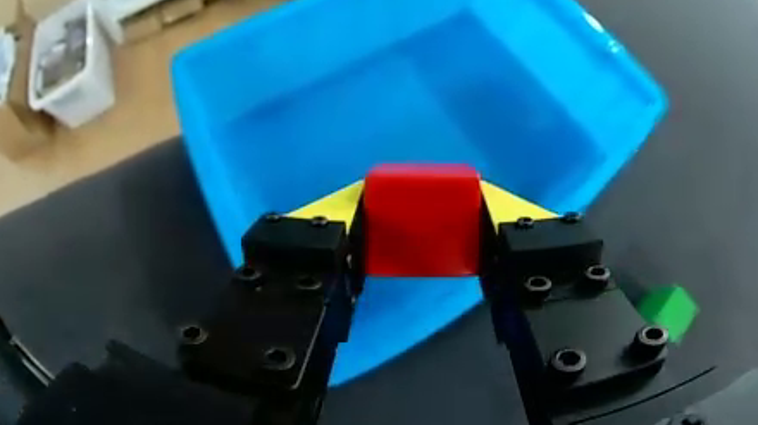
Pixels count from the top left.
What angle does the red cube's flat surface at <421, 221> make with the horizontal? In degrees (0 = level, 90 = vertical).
25 degrees.
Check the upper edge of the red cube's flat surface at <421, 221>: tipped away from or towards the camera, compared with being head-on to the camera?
Towards.
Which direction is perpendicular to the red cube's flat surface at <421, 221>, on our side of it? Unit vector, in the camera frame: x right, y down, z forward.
[-0.14, 0.19, -0.97]
